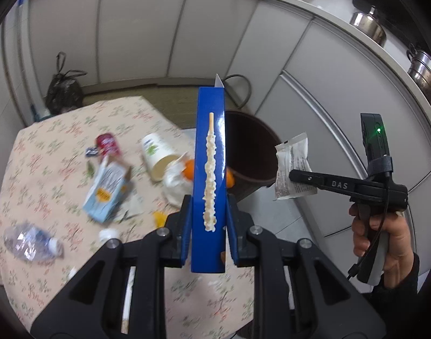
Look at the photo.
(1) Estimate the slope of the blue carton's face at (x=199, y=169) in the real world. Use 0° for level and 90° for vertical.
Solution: 24°
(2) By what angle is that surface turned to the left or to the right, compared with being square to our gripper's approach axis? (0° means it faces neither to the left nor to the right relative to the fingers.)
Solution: left by 4°
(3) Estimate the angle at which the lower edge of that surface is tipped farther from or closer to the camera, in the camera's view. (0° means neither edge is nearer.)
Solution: closer by 17°
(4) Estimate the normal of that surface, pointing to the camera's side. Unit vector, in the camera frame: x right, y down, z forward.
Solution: x=0.00, y=-0.29, z=-0.96
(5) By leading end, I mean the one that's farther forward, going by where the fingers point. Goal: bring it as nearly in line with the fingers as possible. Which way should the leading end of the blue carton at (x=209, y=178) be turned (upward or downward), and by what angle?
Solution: turn it down by 54°
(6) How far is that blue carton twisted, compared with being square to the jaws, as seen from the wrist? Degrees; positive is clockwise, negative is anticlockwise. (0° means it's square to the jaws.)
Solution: 1
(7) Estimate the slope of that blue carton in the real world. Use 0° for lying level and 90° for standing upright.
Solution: 14°
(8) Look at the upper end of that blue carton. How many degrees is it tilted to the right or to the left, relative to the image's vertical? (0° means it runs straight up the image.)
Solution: right by 1°
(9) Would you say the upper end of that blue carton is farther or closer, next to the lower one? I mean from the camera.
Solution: farther
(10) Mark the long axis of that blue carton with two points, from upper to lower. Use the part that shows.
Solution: (x=211, y=82) and (x=207, y=273)
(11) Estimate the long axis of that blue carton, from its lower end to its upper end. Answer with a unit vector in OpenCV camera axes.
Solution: x=0.01, y=-0.96, z=0.29
